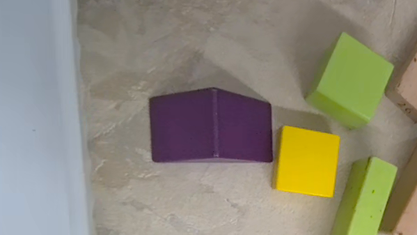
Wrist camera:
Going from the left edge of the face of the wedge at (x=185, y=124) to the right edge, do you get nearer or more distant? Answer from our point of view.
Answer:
nearer
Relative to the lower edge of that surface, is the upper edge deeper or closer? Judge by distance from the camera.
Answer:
deeper
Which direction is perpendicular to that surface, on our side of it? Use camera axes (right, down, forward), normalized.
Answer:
[-0.62, -0.13, -0.77]
